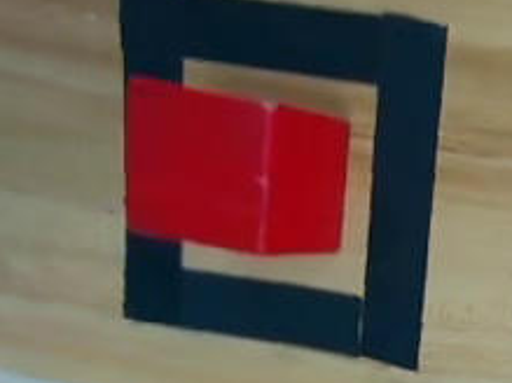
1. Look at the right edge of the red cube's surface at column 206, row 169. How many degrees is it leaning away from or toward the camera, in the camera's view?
Toward the camera by 36 degrees.
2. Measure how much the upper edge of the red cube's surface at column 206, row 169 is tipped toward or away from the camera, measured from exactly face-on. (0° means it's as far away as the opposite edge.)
Toward the camera by 8 degrees.
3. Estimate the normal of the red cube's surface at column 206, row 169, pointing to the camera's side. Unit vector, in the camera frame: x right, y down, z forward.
[-0.55, 0.13, -0.83]
